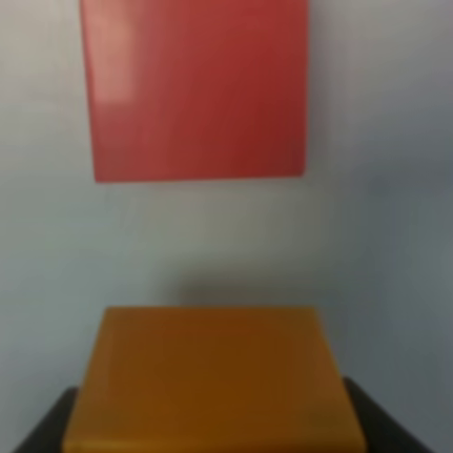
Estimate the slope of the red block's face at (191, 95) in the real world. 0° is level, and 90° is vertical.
2°.
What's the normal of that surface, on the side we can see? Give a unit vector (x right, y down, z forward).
[0.04, 0.23, -0.97]
